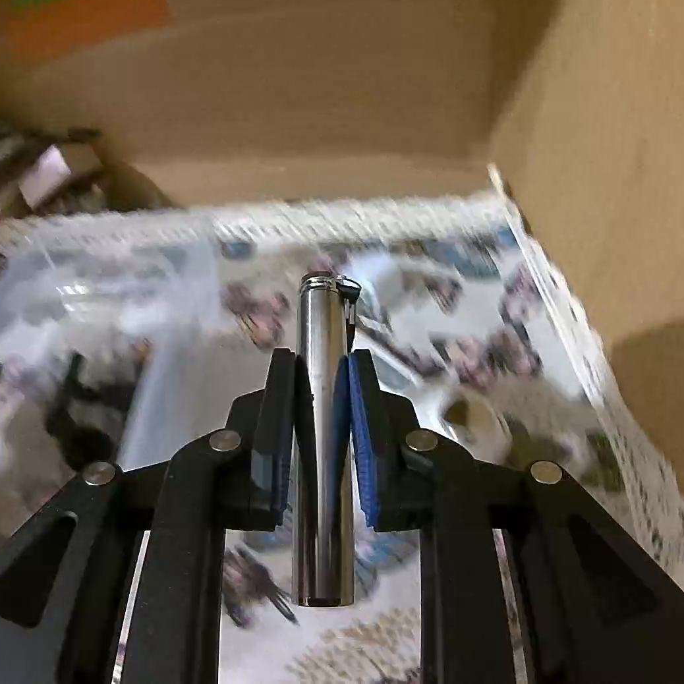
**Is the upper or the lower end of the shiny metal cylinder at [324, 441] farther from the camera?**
The upper end.

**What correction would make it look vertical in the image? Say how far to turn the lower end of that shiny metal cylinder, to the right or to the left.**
Turn it to the right by 1 degree.

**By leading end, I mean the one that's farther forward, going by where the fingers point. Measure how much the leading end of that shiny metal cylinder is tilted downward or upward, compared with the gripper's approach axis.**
Upward by 38 degrees.

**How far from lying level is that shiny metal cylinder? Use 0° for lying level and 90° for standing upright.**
14 degrees.

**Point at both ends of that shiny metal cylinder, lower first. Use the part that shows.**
[321, 606] and [325, 273]

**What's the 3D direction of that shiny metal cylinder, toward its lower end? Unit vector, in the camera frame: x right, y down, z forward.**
x=0.01, y=0.90, z=-0.44

